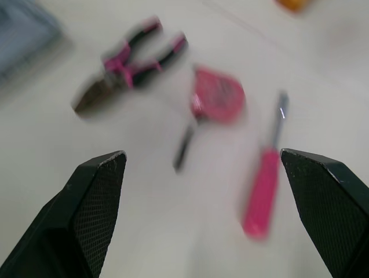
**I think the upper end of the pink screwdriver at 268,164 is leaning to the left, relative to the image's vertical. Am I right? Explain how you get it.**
Ends: upper 285,92; lower 250,236
Result: no

